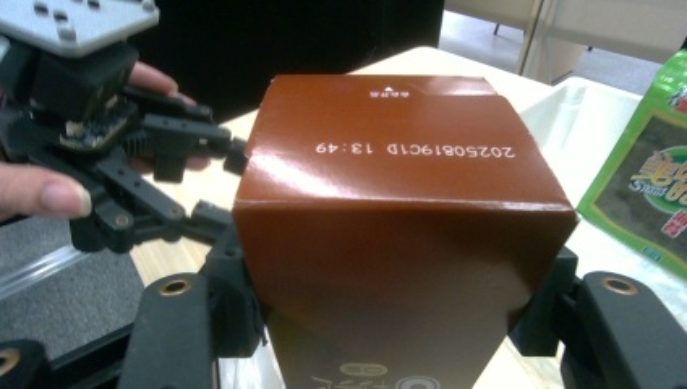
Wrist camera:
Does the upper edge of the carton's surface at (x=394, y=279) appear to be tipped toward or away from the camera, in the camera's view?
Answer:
Toward the camera
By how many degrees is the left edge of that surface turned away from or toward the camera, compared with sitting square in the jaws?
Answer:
Away from the camera by 1°
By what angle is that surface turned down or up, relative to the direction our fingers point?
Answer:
Down by 22°
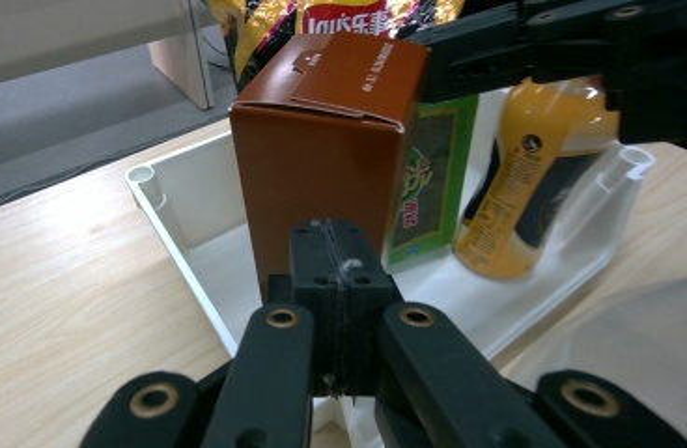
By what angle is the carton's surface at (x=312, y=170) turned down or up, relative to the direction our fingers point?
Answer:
Down by 30°
